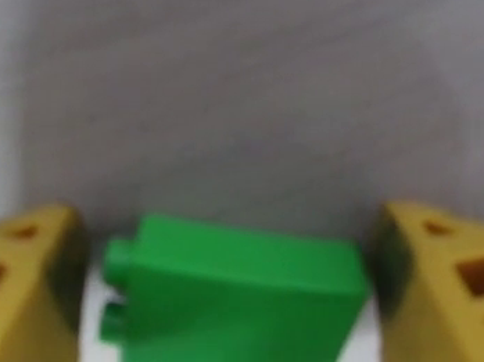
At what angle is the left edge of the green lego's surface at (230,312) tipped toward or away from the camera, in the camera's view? away from the camera by 2°
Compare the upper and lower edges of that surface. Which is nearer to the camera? the upper edge
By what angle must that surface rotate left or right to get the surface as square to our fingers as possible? turn it right by 2°
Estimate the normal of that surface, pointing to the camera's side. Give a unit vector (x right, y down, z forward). [-0.01, 0.47, -0.88]
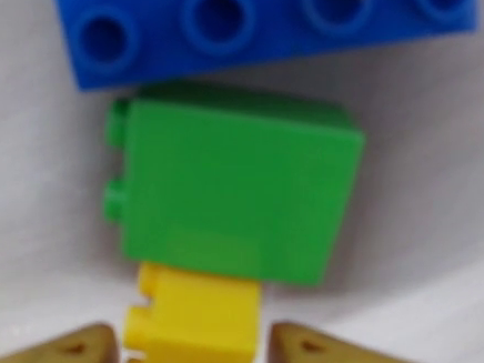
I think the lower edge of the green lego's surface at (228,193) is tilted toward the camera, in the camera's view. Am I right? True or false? false
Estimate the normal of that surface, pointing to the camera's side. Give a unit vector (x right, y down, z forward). [-0.02, 0.46, -0.89]
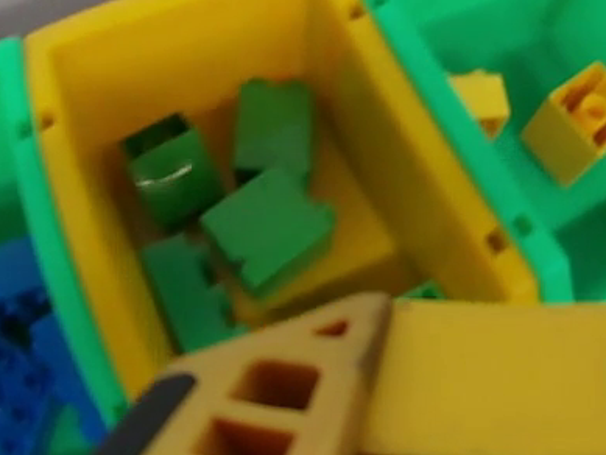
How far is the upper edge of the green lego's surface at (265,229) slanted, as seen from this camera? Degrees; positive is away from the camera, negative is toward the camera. 16
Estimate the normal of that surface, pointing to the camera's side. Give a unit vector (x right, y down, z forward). [0.02, -0.28, -0.96]
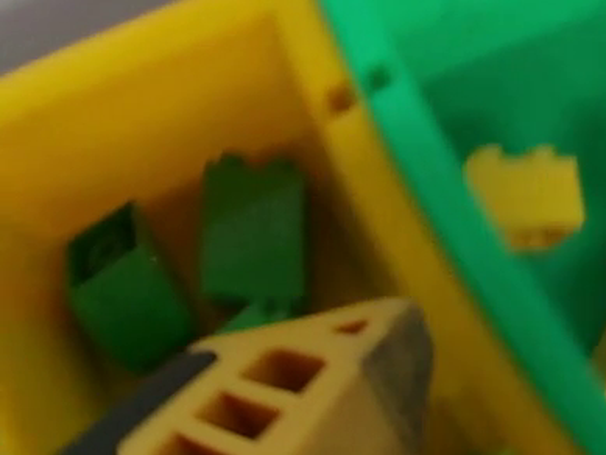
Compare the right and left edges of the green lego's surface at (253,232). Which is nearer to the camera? the right edge
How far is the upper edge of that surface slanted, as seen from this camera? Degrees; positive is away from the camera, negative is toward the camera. 14
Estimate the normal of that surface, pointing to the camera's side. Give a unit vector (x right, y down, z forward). [-0.08, -0.24, -0.97]
